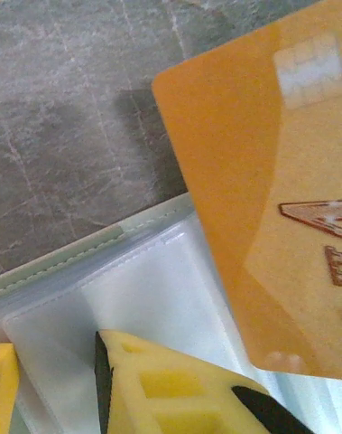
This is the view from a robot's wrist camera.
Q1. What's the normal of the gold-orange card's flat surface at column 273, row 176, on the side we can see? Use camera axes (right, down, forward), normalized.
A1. x=-0.36, y=0.42, z=-0.83

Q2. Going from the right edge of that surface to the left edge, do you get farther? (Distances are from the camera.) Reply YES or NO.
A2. YES

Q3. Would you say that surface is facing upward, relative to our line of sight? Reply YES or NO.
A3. NO

